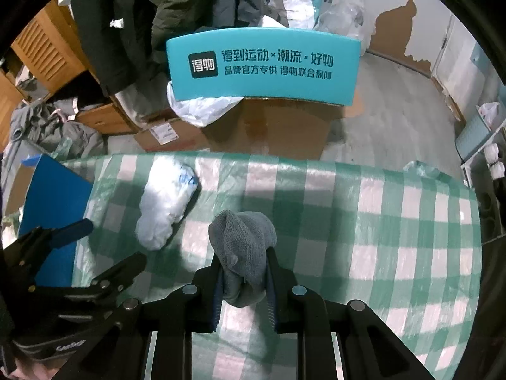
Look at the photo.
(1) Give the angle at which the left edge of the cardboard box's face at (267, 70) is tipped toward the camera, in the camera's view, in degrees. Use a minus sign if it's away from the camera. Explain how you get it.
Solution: Normal (right, down, forward): (-0.13, 0.74, -0.66)
Result: -4
